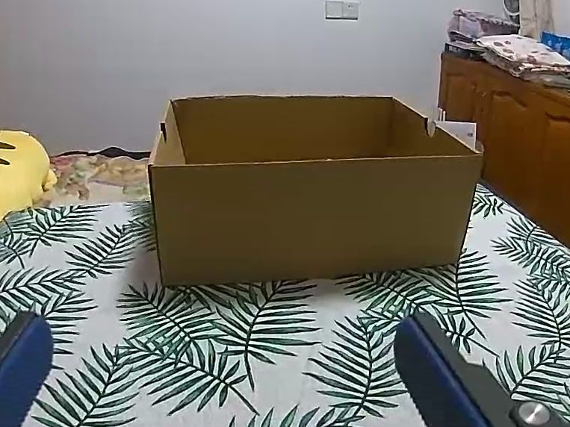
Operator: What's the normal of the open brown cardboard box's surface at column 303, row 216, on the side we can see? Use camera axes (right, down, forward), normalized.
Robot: (0.17, 0.49, -0.85)
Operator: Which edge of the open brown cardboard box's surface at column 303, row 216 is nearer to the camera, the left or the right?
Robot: Left
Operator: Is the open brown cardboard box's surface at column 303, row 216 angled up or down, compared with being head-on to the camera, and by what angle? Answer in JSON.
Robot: {"direction": "down", "degrees": 31}
